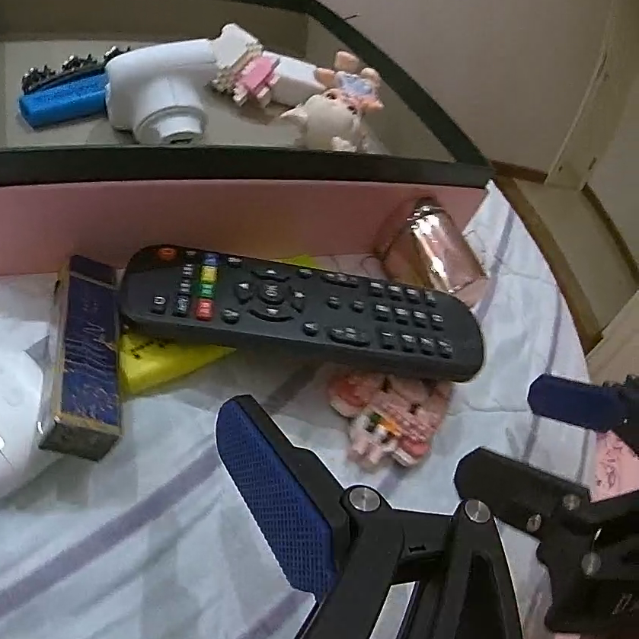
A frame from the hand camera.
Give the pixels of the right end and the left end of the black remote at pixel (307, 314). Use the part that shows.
(484, 351) and (122, 277)
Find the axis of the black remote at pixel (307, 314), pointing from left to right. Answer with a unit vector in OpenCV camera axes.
x=0.95, y=0.19, z=0.24
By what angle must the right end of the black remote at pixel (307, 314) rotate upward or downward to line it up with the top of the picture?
turn it 11° upward
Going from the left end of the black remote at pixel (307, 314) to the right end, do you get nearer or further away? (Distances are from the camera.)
further away
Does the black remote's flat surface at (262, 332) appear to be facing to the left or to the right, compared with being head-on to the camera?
to the right
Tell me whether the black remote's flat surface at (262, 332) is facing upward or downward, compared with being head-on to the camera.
upward
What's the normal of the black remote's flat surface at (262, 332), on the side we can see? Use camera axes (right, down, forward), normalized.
x=0.31, y=-0.67, z=-0.68
